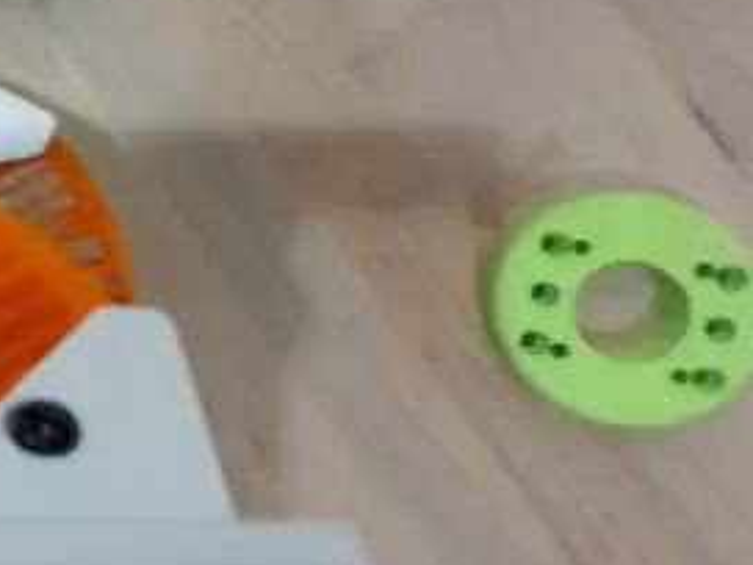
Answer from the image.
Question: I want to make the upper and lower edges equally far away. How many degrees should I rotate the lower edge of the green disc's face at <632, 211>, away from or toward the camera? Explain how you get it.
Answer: Normal (right, down, forward): x=0.18, y=0.16, z=-0.97
Result: Turn it 6 degrees toward the camera

